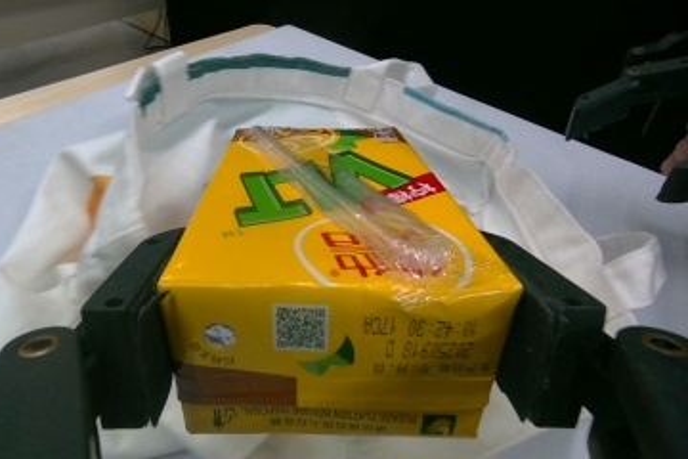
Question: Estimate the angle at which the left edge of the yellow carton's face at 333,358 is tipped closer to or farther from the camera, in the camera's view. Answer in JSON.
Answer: {"direction": "closer", "degrees": 4}

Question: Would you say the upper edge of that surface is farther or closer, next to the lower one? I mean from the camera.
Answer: closer

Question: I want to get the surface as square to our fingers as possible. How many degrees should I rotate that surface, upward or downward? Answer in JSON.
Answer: {"turn": "up", "degrees": 6}

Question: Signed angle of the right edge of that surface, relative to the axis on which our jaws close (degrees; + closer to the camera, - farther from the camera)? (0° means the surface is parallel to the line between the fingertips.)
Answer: 3

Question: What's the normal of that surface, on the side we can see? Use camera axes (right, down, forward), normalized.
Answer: x=0.08, y=0.39, z=-0.92

